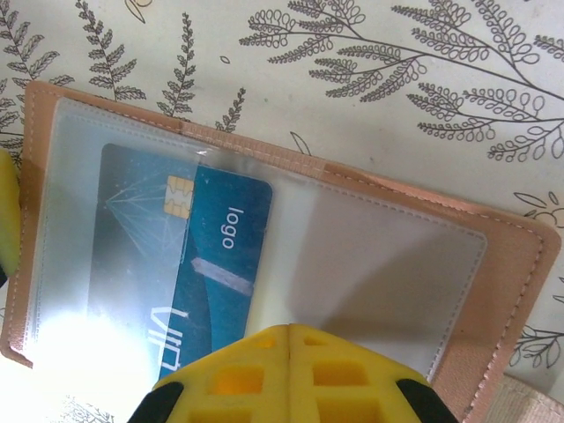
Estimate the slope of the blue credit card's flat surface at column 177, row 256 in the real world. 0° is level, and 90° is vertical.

1 degree

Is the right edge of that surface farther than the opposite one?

No

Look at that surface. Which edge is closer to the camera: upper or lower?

The upper edge

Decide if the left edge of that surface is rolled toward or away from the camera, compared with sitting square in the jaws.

Away from the camera

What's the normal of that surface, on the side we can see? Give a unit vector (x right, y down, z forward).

[-0.28, 0.13, -0.95]

